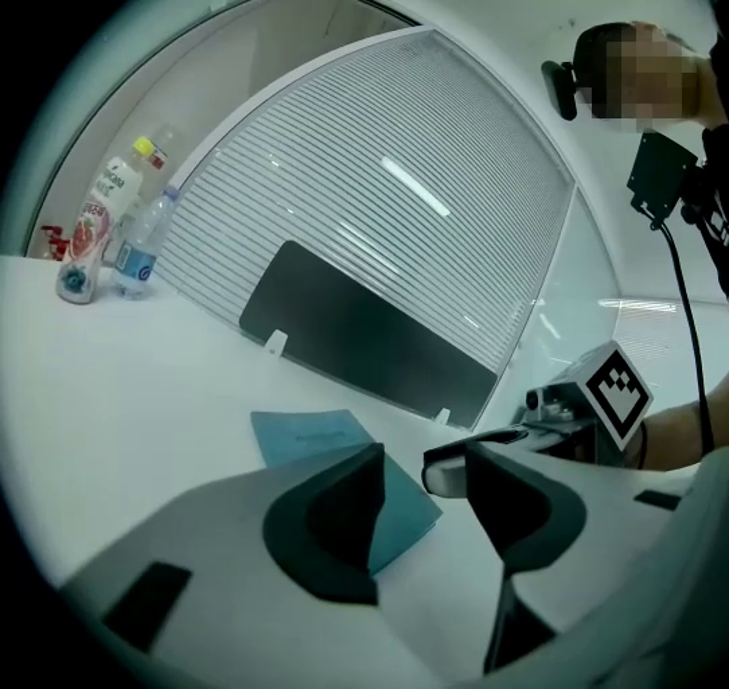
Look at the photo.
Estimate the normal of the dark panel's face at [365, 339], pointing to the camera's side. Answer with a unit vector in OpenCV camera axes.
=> [0.17, 0.17, -0.97]
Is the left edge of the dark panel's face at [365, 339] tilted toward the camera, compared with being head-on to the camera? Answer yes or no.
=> Yes
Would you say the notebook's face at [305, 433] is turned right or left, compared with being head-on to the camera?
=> Right
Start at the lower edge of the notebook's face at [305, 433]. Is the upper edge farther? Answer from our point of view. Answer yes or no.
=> Yes
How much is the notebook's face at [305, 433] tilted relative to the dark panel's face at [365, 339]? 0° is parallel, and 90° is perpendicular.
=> 85°
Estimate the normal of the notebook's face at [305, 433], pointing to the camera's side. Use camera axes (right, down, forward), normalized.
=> [0.39, -0.90, -0.19]
